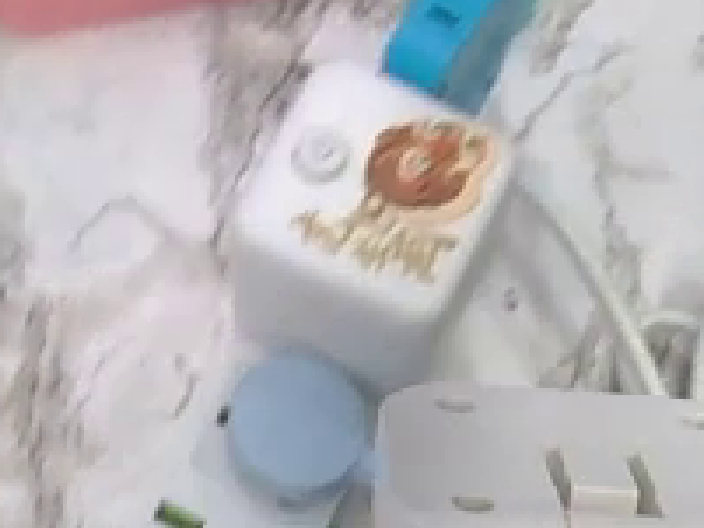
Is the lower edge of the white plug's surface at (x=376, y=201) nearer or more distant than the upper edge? nearer
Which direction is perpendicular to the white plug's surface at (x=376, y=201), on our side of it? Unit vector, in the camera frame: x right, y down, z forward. (-0.01, -0.40, -0.92)
